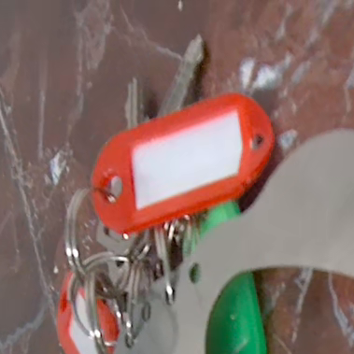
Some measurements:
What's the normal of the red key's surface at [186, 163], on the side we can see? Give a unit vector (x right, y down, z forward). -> [-0.61, -0.46, -0.65]
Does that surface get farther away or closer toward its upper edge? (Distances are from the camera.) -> farther away
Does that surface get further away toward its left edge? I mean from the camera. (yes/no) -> yes
